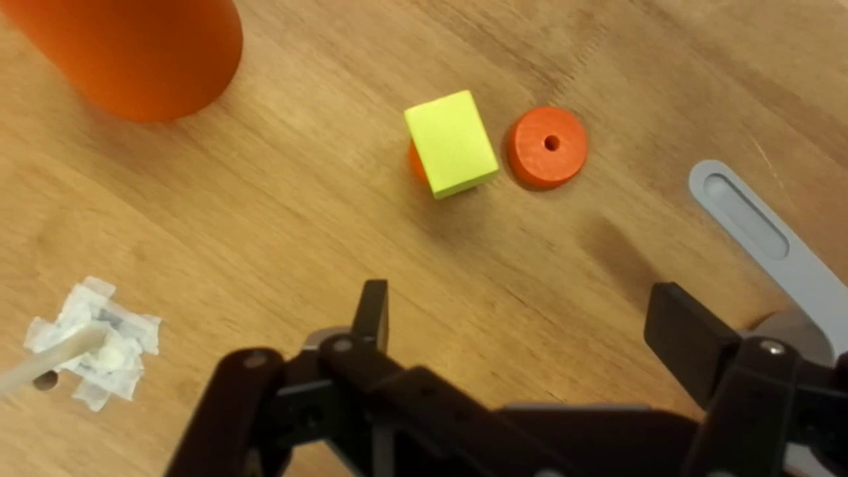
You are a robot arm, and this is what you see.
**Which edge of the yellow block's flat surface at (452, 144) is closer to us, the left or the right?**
left

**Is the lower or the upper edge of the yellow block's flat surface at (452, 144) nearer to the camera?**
lower

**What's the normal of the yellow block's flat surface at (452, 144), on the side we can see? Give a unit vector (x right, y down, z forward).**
(0.11, -0.09, -0.99)

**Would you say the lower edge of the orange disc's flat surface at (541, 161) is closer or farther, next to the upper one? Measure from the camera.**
closer

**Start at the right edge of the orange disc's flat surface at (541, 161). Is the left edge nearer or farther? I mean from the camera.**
nearer

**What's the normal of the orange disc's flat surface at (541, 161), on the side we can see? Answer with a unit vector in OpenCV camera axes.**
(0.12, -0.11, -0.99)

